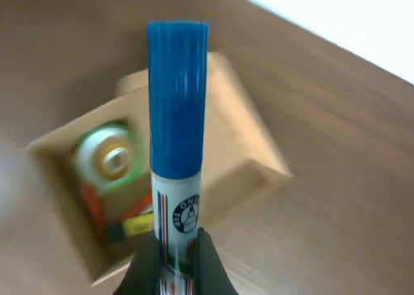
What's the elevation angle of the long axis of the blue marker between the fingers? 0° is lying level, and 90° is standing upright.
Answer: 26 deg.
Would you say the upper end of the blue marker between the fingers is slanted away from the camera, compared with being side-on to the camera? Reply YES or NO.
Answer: NO
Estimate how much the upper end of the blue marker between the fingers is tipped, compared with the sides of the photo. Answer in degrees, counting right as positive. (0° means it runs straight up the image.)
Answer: 0
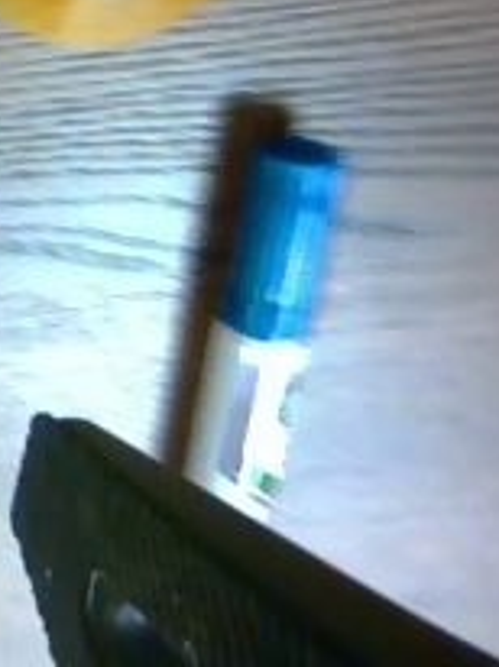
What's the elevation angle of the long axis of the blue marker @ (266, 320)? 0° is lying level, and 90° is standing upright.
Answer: 1 deg.
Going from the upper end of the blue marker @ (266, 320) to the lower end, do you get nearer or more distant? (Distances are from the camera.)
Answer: More distant.
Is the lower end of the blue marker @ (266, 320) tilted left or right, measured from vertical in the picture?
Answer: Left.
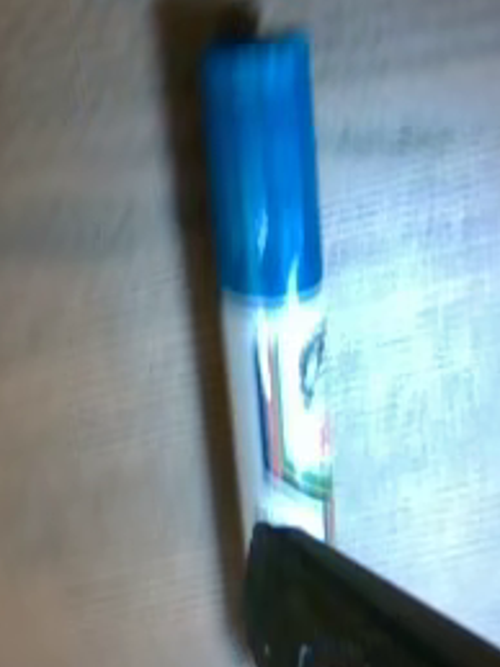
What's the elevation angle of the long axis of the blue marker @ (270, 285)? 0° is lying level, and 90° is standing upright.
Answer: 1 deg.
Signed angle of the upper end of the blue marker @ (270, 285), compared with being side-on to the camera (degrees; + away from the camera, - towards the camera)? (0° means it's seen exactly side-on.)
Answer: -32
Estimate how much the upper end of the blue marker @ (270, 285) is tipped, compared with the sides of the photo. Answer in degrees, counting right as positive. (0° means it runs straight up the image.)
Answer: -4
